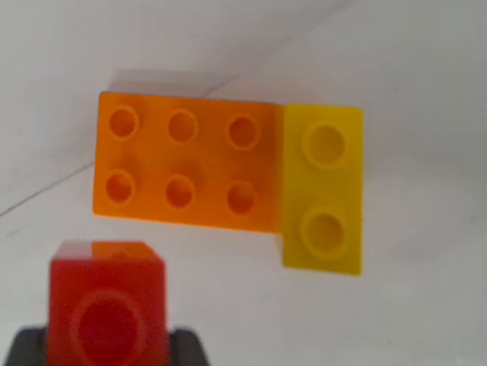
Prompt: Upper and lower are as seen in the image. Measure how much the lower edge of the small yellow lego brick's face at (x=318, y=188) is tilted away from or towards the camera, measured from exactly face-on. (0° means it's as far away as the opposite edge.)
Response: away by 5°

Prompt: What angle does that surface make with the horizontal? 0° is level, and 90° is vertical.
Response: 1°

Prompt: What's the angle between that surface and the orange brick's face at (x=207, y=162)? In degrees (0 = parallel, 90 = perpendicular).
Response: 2°

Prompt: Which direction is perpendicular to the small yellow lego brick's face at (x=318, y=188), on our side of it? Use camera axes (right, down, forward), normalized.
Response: [0.05, 0.08, -1.00]

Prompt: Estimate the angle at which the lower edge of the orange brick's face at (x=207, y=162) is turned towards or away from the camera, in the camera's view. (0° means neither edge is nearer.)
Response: away by 2°

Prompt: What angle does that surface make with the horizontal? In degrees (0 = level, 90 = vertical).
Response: 2°

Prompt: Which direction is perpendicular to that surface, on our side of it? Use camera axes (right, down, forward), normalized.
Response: [0.03, 0.06, -1.00]

